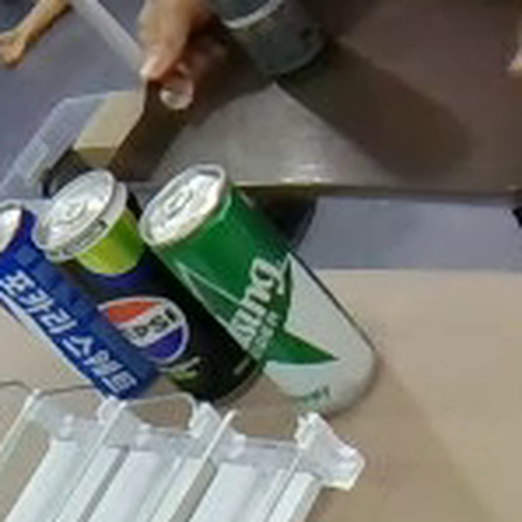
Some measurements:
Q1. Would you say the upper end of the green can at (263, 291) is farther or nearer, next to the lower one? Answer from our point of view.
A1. Nearer.

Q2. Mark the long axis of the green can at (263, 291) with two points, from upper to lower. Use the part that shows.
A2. (166, 186) and (356, 400)

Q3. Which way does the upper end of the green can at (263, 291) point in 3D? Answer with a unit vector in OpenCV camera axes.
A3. x=-0.59, y=-0.68, z=-0.44

